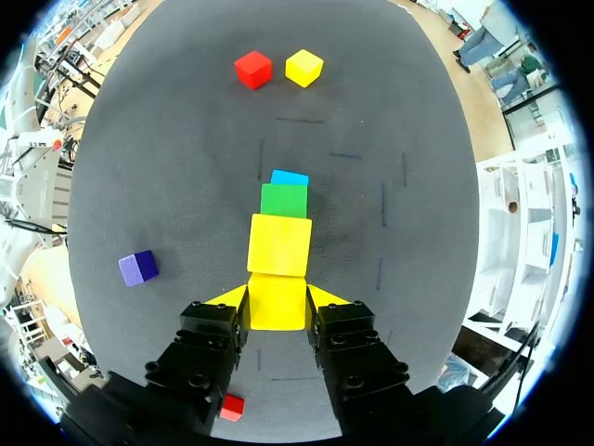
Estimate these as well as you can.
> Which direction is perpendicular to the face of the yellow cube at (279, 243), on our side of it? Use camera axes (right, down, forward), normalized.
(0.09, 0.00, -1.00)
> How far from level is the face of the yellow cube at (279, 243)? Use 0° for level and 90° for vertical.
0°.
